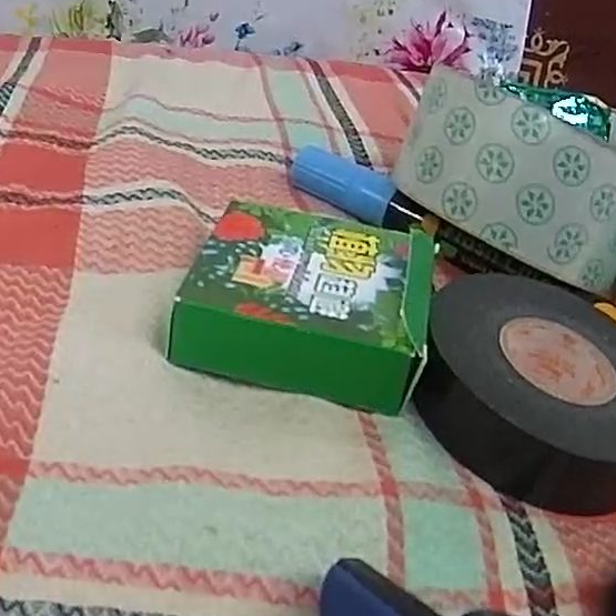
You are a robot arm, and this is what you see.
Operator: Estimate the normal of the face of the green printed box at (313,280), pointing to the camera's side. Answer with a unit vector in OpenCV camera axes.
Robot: x=0.14, y=-0.81, z=-0.57
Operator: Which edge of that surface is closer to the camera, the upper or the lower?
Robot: Lower.
